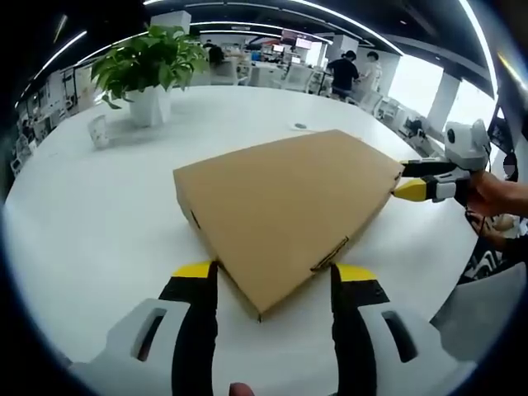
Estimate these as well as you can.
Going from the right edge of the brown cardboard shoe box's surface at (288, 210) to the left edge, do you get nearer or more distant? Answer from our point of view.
nearer

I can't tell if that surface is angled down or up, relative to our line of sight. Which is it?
up

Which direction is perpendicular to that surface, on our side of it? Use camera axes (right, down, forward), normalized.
[0.08, -0.71, -0.70]

